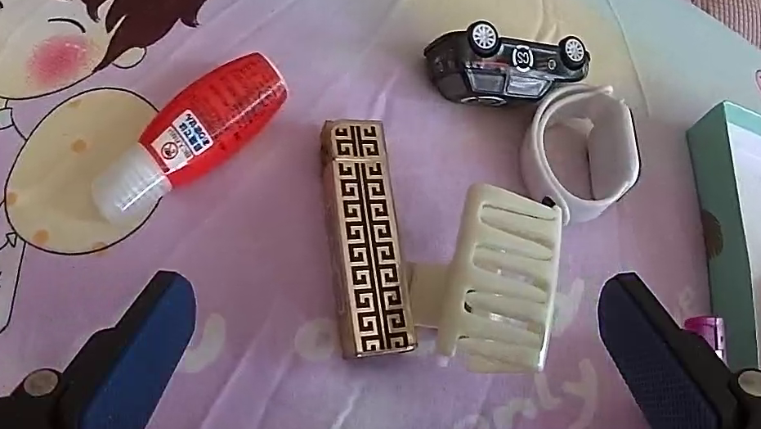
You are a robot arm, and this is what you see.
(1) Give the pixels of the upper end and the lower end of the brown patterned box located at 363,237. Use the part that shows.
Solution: 348,118 and 381,355
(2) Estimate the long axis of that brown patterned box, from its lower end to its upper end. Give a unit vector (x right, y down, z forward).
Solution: x=-0.14, y=-0.94, z=0.31
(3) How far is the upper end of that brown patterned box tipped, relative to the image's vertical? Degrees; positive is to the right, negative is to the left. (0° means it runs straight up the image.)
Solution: -8
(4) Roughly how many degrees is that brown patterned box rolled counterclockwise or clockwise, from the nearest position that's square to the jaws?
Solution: Counterclockwise by 12°
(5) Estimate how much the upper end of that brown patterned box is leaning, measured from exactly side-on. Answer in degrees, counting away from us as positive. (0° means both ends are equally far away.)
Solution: 17
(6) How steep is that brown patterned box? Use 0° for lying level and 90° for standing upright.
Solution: 2°
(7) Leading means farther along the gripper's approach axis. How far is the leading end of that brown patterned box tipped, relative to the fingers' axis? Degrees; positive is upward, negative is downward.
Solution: 48
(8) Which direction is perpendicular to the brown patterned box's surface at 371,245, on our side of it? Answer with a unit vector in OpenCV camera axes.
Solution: x=0.27, y=-0.34, z=-0.90
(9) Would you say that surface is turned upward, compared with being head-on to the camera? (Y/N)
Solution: Y
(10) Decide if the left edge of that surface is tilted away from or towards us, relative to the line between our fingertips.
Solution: Towards us
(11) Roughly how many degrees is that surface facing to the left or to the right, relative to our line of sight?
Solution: To the right by 16°
